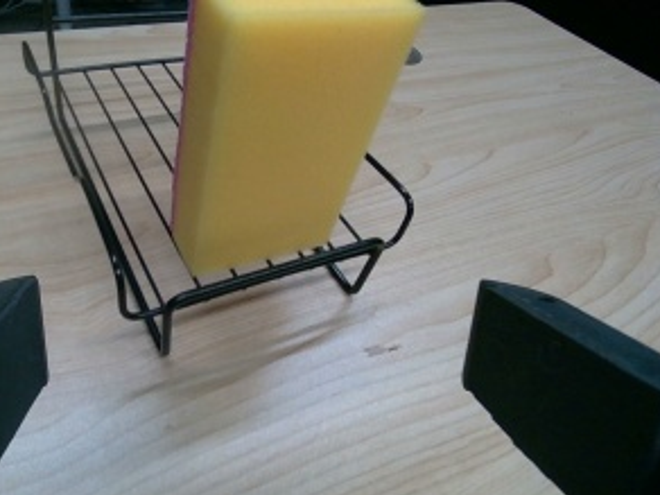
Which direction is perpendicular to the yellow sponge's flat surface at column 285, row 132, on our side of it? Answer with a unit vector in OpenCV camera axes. (0.45, 0.71, -0.54)
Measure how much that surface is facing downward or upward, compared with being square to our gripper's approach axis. down by 33 degrees
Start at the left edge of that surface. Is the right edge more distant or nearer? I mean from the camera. more distant
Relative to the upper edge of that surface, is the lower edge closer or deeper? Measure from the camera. deeper
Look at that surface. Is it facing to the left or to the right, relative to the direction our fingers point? right
